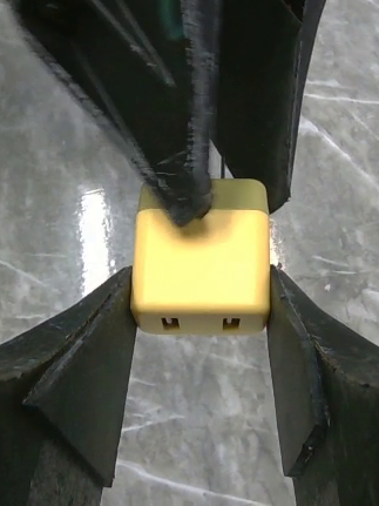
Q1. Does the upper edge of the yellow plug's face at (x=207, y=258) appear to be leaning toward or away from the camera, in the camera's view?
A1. away from the camera

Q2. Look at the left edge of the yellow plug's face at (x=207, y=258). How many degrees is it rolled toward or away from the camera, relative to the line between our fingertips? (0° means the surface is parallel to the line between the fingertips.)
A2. 0°

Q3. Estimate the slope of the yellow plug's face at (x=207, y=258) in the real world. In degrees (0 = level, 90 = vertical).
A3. 11°

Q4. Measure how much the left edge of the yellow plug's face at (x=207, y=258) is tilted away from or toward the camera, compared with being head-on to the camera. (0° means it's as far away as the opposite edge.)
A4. 2° away from the camera

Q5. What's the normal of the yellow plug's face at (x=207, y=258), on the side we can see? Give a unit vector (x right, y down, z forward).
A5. x=-0.07, y=-0.40, z=-0.91

